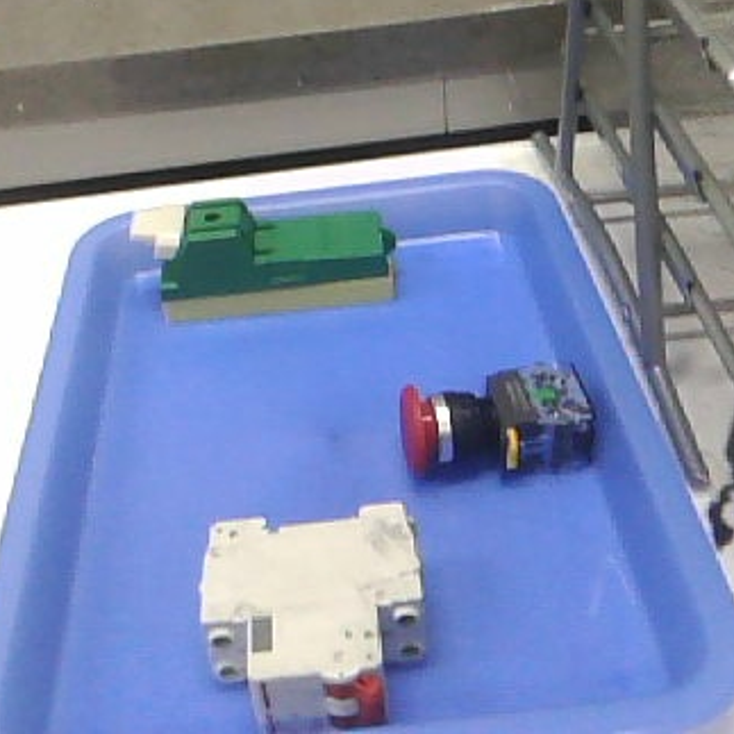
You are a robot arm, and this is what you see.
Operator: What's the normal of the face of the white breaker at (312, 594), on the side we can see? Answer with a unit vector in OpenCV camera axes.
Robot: [-0.05, -0.74, -0.67]
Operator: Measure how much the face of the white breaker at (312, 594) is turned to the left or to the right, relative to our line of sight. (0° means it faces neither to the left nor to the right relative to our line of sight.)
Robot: 6° left
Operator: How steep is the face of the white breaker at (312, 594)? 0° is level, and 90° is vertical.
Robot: 2°
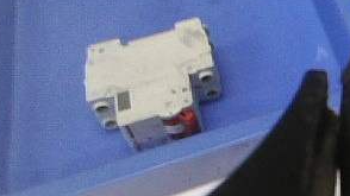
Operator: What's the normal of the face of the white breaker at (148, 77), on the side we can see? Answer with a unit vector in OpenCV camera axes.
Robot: [-0.21, -0.51, -0.83]
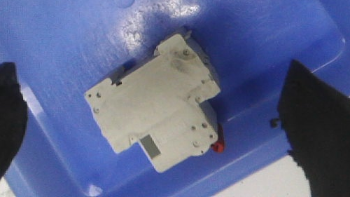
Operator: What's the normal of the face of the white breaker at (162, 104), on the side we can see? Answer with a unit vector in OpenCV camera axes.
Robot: [-0.09, 0.31, -0.95]
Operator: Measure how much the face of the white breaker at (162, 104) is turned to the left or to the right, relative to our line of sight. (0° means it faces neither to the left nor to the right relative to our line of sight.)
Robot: 7° left
